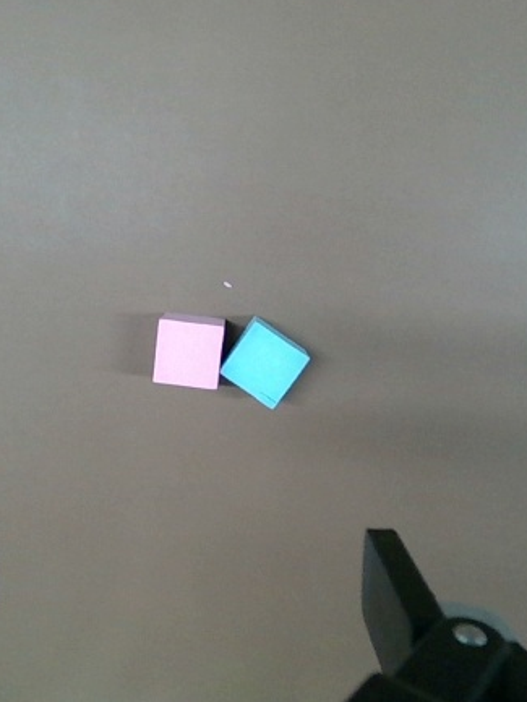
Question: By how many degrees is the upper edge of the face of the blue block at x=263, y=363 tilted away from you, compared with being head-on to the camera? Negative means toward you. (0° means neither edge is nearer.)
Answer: -10

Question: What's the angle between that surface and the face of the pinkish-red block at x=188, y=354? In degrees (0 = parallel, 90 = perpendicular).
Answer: 1°

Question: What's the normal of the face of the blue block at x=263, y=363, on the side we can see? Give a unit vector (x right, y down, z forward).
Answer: (0.05, 0.15, -0.99)

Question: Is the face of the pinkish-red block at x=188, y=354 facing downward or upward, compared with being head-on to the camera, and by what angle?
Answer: down by 10°

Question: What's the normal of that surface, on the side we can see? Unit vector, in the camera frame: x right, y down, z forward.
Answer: (0.03, 0.16, -0.99)

